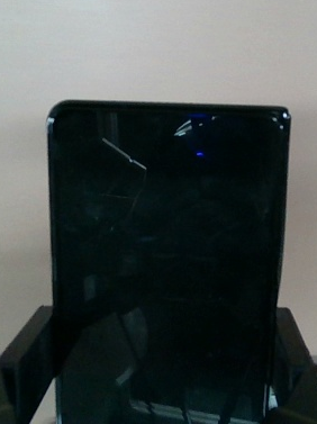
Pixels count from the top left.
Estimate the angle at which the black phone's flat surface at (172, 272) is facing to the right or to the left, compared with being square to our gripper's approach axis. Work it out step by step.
Normal (right, down, forward): x=-0.17, y=0.25, z=-0.95
Fingers: x=0.08, y=-0.21, z=0.98
Result: 6° left
